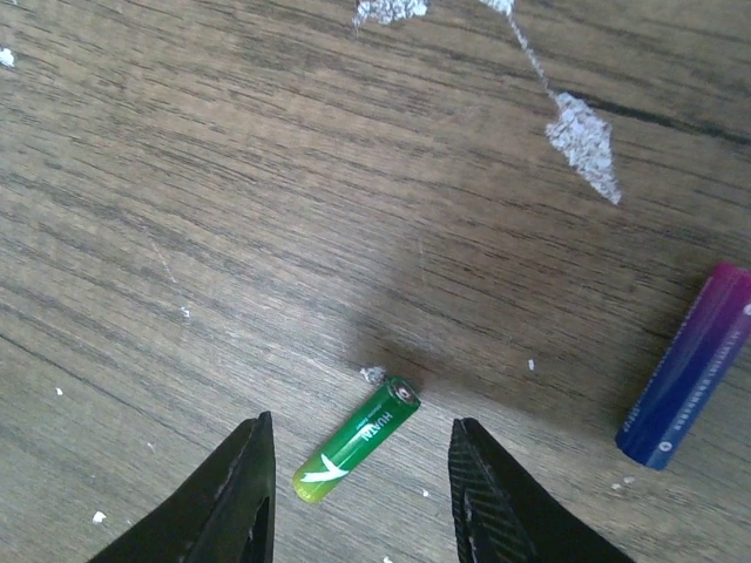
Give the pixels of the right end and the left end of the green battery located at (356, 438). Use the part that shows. (409, 385) and (299, 494)
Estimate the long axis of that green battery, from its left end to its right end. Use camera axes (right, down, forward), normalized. (0.63, -0.72, -0.29)
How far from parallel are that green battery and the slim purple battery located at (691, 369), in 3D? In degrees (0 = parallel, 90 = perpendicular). 20°
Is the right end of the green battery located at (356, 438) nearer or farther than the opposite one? Nearer
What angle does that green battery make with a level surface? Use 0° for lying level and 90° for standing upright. 5°
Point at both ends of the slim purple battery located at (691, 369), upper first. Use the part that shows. (749, 271) and (636, 461)
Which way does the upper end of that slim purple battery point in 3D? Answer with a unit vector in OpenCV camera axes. (0.34, -0.91, -0.25)
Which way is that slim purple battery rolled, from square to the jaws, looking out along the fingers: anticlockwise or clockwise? Clockwise
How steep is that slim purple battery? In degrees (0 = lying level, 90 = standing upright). 4°
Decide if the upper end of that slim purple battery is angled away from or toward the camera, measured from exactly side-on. Toward
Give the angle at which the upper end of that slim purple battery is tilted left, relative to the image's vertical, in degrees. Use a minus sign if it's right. -31
